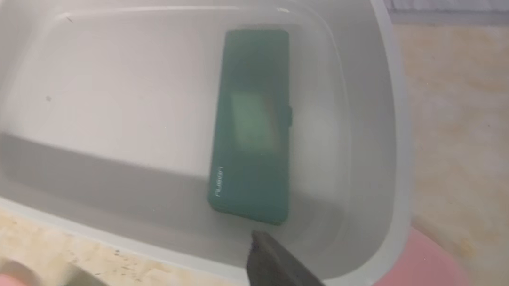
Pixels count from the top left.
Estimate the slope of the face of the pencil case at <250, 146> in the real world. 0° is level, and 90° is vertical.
4°
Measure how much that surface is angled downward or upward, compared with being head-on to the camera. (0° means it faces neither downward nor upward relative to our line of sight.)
Upward by 18°
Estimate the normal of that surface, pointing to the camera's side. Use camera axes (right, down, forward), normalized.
x=0.02, y=-0.32, z=-0.95
